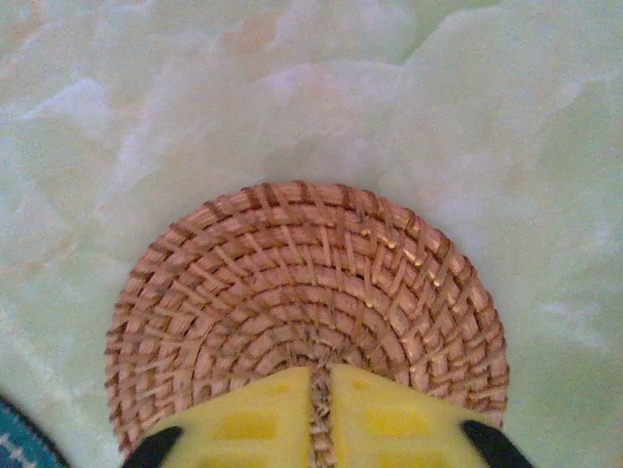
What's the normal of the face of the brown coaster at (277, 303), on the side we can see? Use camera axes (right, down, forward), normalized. x=-0.03, y=0.11, z=-0.99
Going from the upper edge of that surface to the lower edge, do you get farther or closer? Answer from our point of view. Farther
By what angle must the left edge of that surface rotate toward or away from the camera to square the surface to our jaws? Turn it 1 degree toward the camera
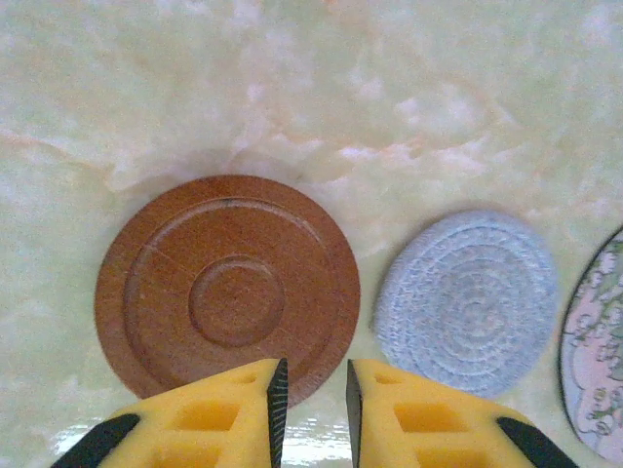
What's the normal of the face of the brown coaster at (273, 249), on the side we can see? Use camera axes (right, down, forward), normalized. x=0.26, y=0.16, z=-0.95
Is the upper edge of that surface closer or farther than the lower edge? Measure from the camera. Closer
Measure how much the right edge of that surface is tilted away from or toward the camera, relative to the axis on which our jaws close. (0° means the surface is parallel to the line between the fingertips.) 16 degrees away
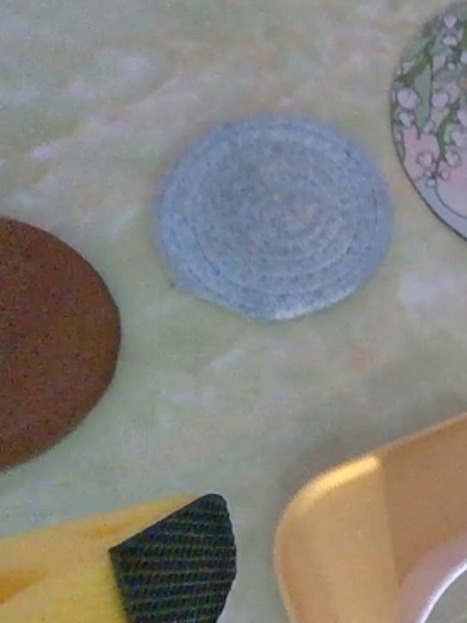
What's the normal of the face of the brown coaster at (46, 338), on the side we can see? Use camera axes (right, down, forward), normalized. x=-0.09, y=-0.21, z=-0.97
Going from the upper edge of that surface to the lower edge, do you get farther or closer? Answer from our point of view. Closer
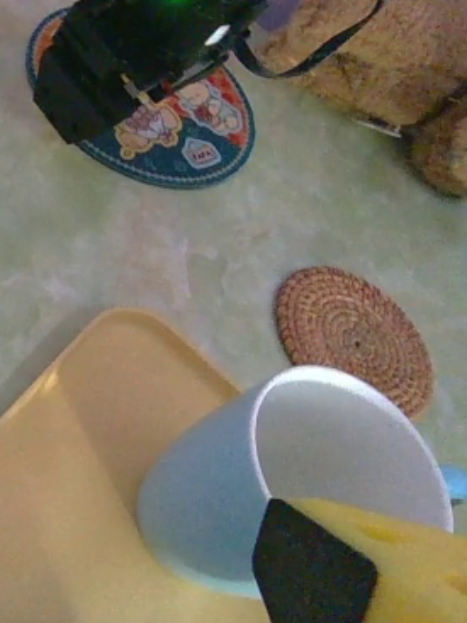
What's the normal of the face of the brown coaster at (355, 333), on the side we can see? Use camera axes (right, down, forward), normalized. x=0.57, y=-0.46, z=-0.68
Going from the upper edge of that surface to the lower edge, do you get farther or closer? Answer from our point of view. Closer
